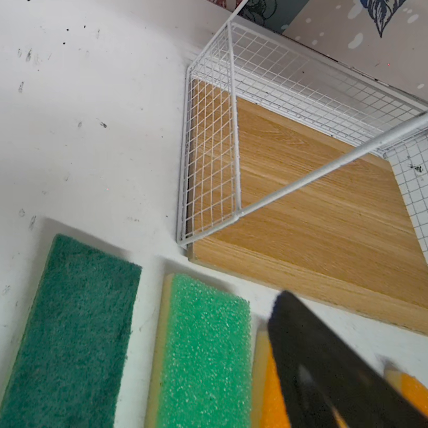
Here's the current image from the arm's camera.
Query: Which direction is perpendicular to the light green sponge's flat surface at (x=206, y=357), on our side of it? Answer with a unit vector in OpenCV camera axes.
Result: (0.56, -0.30, -0.77)
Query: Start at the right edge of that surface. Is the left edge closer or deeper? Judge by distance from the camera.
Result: Closer
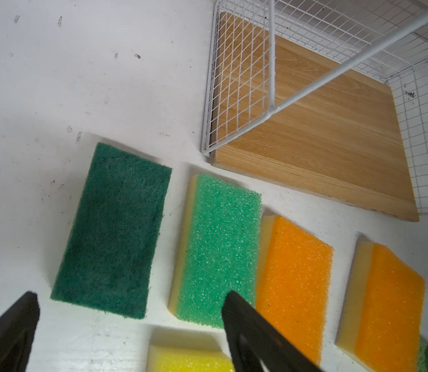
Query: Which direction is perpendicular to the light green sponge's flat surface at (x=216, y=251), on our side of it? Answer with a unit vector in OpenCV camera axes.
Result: (0.60, -0.17, -0.78)
